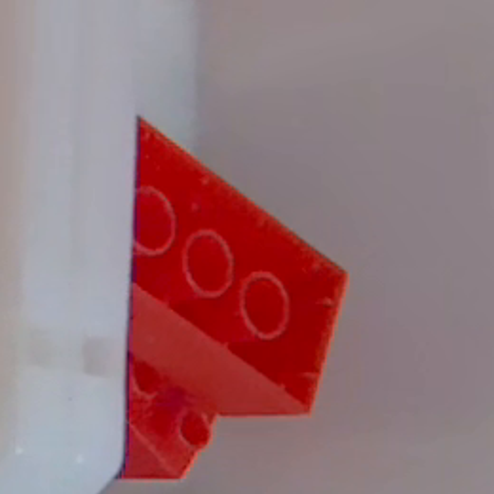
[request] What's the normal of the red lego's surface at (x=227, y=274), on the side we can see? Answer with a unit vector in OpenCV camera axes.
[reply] x=0.75, y=-0.12, z=-0.65
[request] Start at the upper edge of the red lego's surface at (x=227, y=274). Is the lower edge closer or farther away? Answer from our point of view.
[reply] closer
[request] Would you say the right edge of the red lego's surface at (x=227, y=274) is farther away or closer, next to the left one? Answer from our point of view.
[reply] farther away
